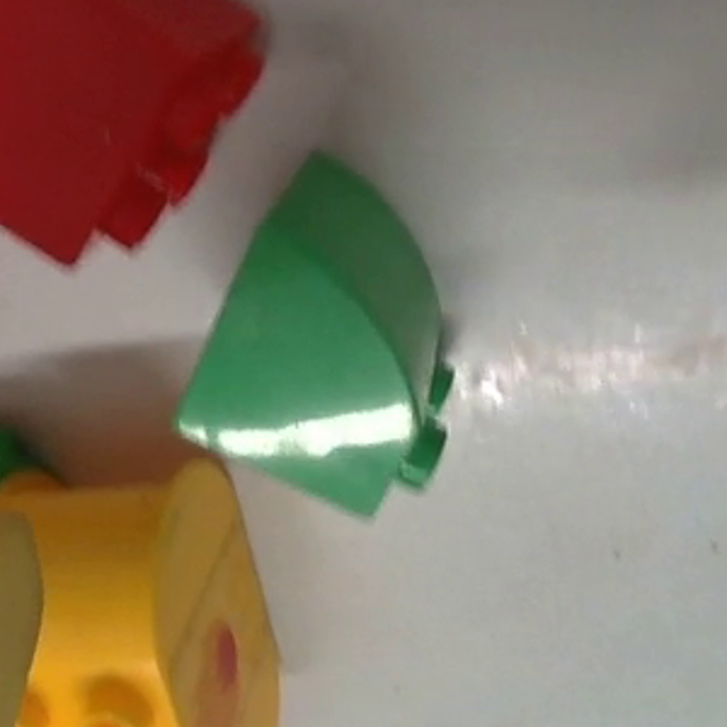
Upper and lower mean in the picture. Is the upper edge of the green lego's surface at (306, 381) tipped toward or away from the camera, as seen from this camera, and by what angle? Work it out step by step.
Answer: Normal (right, down, forward): [-0.13, 0.42, -0.90]
Result: 27° toward.
